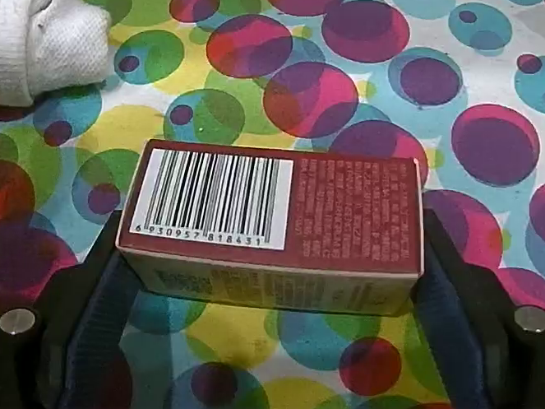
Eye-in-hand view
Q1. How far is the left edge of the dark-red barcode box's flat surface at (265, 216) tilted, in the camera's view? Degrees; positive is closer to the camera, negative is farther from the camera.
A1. -2

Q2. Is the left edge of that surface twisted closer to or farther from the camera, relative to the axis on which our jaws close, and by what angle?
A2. 2 deg farther

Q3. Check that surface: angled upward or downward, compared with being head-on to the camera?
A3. Up

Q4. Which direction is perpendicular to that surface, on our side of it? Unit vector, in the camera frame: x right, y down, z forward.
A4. [-0.03, -0.40, -0.91]

